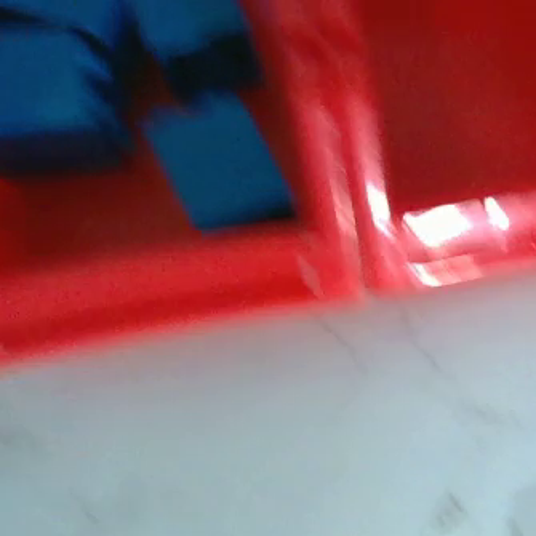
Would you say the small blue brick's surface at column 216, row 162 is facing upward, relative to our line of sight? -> Yes
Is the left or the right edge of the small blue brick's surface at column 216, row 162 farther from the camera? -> The left edge
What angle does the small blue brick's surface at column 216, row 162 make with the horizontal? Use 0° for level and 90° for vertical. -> 5°
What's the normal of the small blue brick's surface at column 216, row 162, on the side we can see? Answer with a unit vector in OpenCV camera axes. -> (-0.22, -0.33, -0.92)
